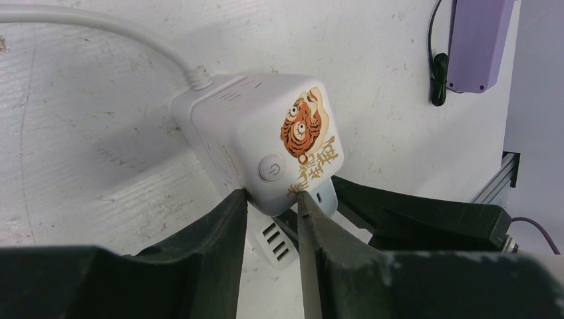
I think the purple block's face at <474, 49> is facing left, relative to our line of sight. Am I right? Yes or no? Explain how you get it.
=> Normal (right, down, forward): x=-0.75, y=0.29, z=-0.60
Result: yes
